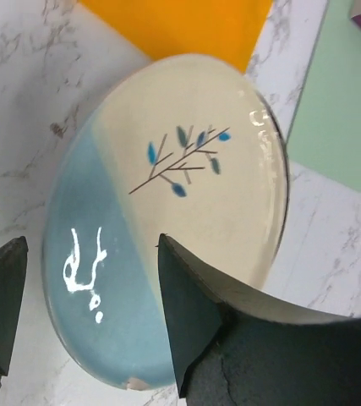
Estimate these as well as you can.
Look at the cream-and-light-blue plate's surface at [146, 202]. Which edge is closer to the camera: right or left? Left.
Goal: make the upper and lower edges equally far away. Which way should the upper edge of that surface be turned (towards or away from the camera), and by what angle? Turn it 12 deg away from the camera.
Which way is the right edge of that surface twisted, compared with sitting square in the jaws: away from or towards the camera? Away.
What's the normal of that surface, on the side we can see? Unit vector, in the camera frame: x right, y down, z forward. [0.73, 0.15, -0.67]
